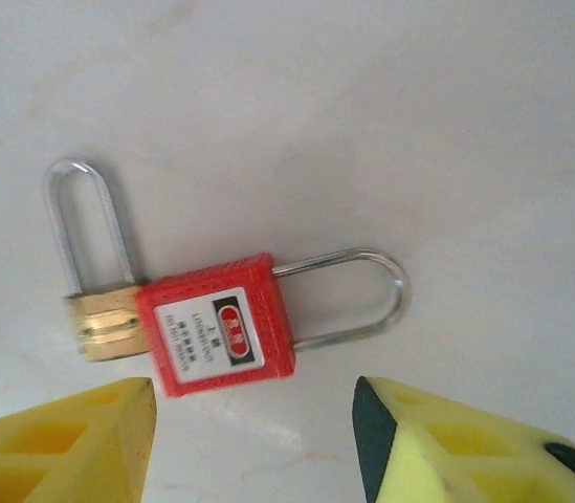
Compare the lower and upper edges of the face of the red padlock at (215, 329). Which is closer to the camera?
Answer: Upper
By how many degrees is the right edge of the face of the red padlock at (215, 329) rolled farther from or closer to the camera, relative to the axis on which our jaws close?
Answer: 8 deg closer
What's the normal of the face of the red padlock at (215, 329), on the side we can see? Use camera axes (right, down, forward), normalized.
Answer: (-0.06, 0.18, -0.98)
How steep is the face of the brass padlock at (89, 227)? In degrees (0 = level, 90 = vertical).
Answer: 0 deg
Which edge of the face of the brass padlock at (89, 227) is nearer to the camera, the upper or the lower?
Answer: Upper
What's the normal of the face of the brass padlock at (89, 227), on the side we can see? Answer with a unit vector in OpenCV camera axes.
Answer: (-0.06, 0.18, -0.98)
